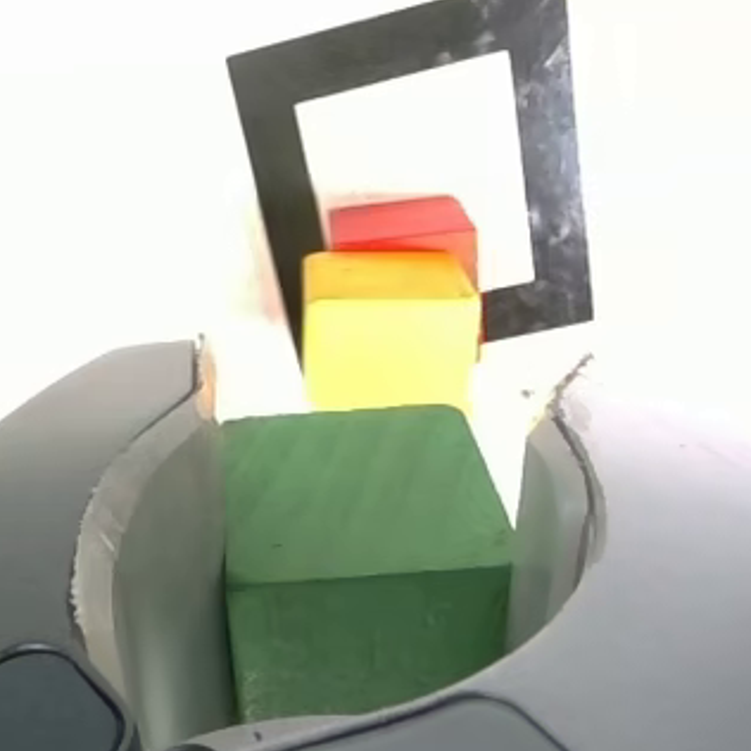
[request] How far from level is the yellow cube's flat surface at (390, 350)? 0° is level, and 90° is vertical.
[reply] 2 degrees.
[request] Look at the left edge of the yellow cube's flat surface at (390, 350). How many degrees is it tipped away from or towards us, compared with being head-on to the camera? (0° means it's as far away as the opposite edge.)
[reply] 4 degrees towards.
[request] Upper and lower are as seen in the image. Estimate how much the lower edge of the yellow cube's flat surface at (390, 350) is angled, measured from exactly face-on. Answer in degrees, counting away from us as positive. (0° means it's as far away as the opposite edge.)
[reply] 23
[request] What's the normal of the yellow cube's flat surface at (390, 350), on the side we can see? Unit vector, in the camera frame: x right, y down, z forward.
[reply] [0.05, 0.41, -0.91]
